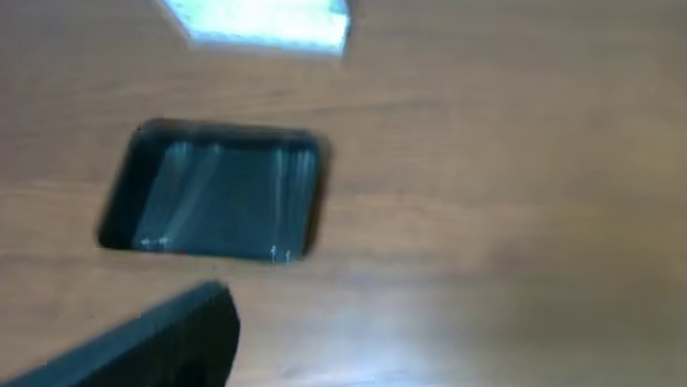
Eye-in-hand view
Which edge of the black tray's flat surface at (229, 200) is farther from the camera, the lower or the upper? The upper edge.
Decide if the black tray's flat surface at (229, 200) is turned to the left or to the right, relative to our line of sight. To the left.
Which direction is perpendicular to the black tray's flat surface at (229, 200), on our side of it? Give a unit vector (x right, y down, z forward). x=-0.17, y=-0.35, z=-0.92
